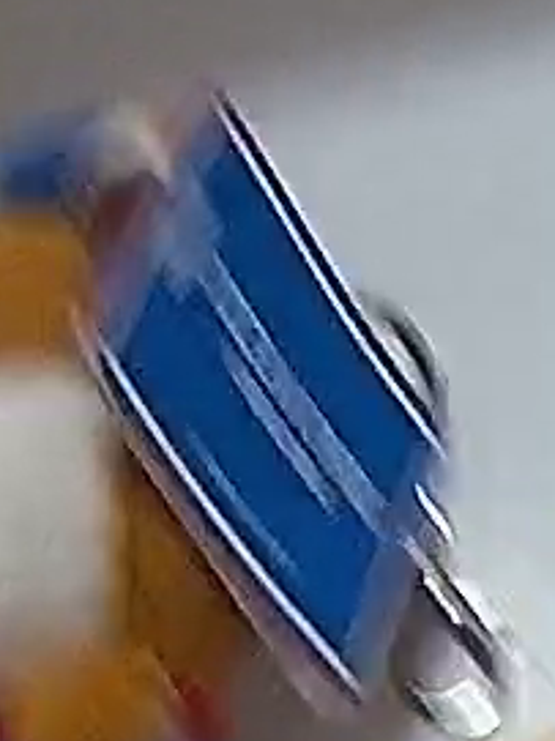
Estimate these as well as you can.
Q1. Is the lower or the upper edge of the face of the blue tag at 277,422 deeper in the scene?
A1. Upper.

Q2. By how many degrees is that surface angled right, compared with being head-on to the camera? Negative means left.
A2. 54

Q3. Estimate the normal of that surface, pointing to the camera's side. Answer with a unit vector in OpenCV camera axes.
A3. x=0.80, y=-0.14, z=-0.58

